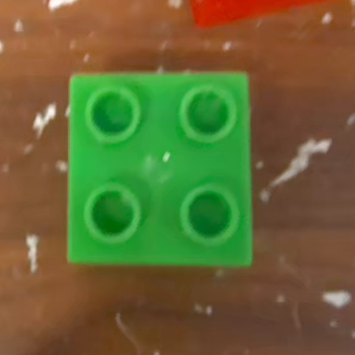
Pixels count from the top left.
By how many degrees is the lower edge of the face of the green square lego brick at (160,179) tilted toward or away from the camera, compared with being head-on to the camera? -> Toward by 4°.
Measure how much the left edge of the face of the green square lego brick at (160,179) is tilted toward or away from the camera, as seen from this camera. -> Toward by 4°.
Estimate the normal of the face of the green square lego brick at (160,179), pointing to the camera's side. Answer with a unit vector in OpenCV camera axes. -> [0.10, -0.08, -0.99]
